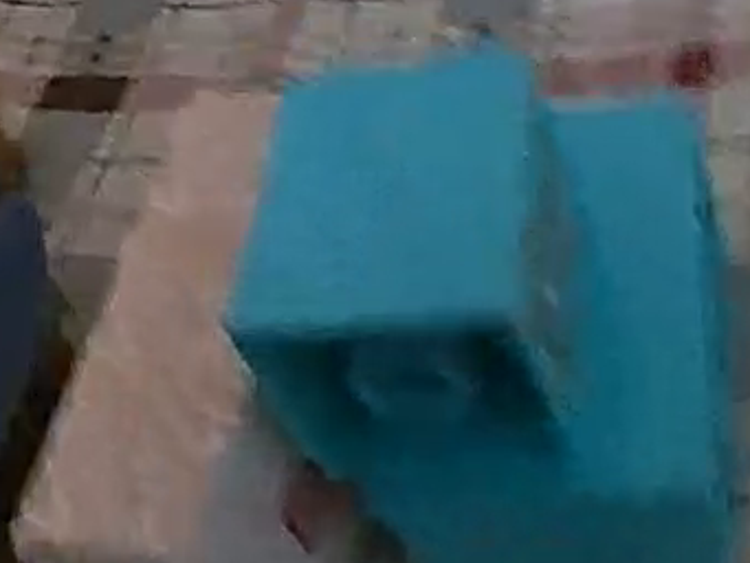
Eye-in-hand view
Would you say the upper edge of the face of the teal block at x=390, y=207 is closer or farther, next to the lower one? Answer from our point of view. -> farther
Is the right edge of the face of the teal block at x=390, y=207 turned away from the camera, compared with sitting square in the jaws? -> no
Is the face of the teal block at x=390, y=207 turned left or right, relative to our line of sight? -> left
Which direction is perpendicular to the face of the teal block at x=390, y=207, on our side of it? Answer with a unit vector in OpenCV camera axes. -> x=-0.29, y=-0.56, z=-0.78
